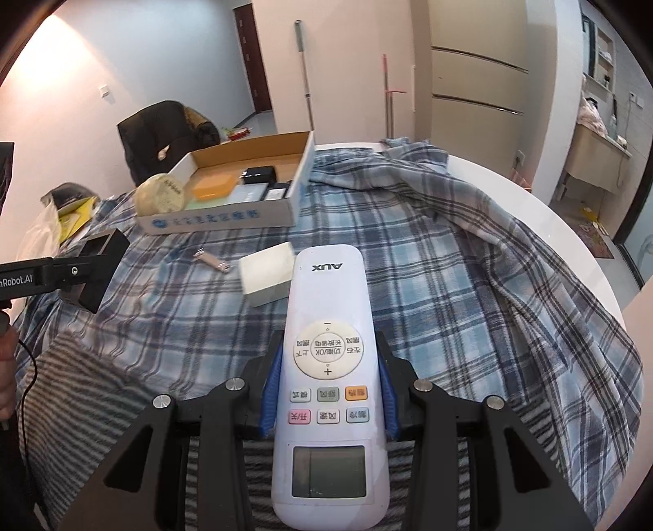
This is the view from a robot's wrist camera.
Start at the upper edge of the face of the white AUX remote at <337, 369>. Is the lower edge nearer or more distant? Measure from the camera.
nearer
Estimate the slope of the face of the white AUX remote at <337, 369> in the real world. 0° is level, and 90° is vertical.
6 degrees
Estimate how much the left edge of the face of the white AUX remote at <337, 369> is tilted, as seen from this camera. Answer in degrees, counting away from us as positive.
6
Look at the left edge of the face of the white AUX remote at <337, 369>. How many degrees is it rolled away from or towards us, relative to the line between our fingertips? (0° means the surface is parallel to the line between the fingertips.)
8 degrees away
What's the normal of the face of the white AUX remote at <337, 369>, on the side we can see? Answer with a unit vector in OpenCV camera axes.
x=-0.13, y=-0.74, z=-0.66
